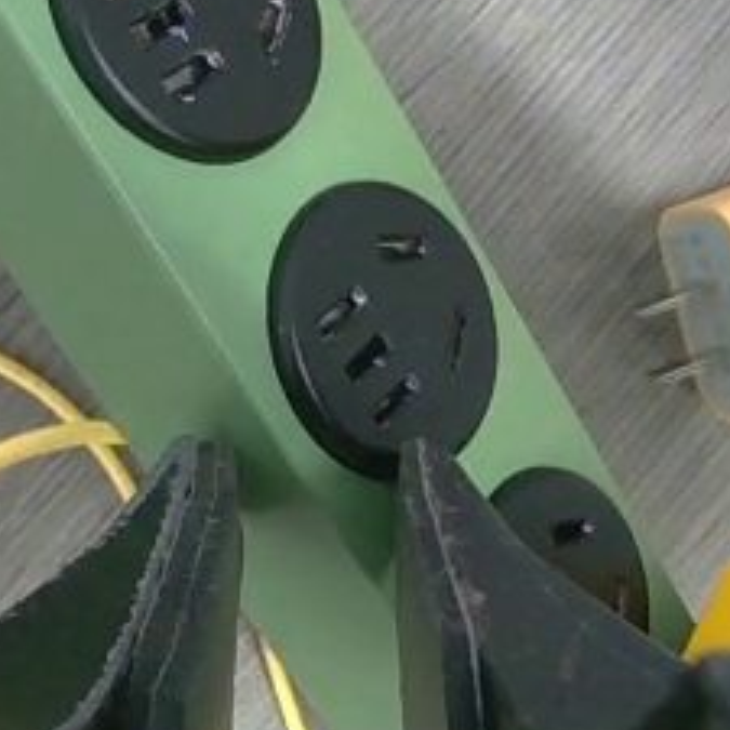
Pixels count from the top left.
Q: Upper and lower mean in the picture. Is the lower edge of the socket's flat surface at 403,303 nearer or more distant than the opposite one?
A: Nearer.
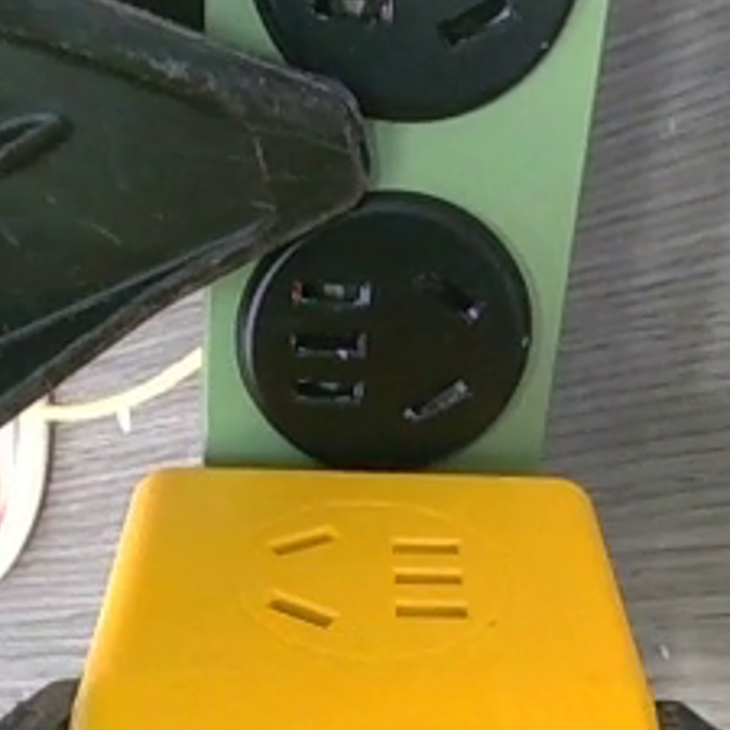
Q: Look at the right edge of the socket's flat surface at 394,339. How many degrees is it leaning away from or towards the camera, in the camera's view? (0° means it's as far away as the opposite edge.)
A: 2 deg away from the camera.
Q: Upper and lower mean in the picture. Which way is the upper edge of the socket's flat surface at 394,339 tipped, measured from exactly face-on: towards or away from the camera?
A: Towards the camera.
